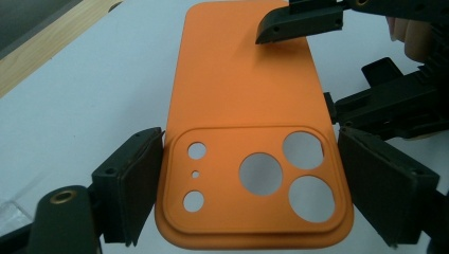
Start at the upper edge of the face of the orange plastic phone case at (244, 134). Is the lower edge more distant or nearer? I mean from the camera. nearer
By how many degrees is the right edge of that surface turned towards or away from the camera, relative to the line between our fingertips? towards by 3°
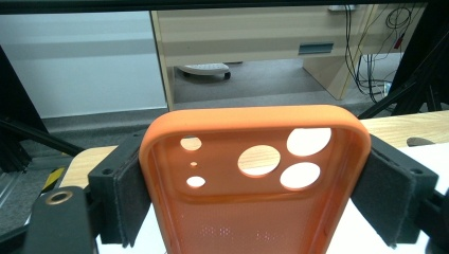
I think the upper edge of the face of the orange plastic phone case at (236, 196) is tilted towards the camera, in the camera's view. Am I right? yes
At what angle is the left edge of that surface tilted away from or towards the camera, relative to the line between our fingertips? towards by 3°
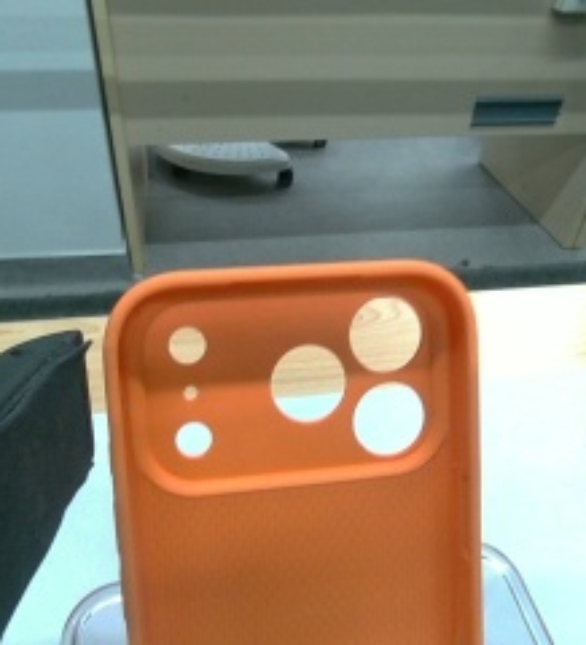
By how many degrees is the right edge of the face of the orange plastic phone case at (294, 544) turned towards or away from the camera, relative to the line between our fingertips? away by 8°
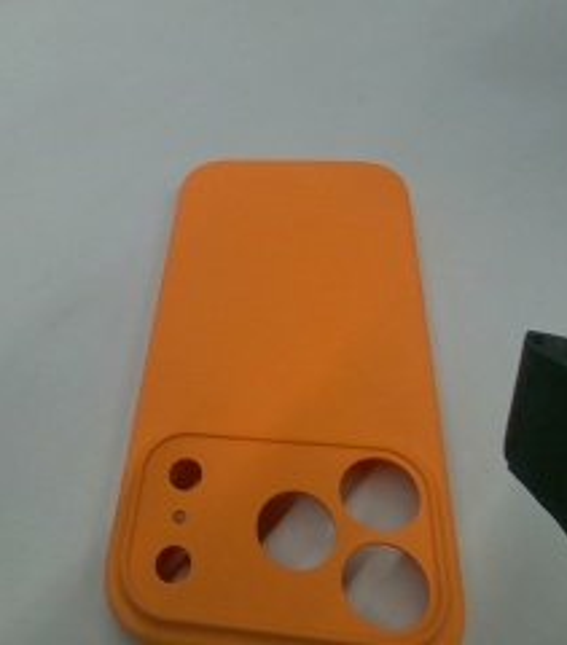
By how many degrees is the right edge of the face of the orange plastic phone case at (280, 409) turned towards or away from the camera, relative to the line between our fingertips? towards by 4°
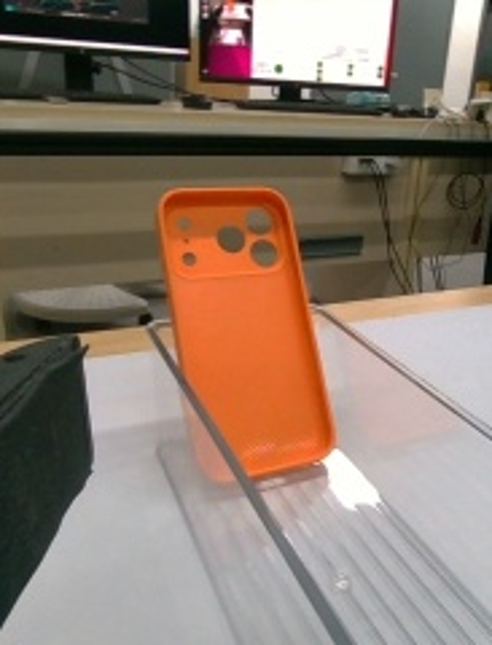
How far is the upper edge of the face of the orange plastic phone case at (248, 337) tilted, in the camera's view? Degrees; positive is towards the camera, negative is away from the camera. -13
